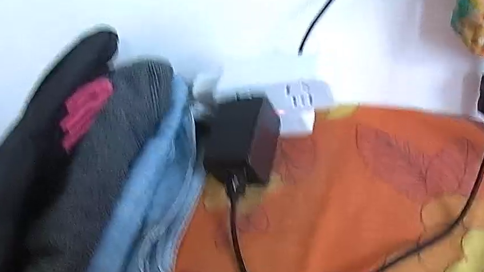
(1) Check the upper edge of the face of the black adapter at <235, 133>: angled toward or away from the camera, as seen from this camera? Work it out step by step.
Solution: Normal (right, down, forward): (-0.40, -0.57, -0.72)
Result: Away from the camera
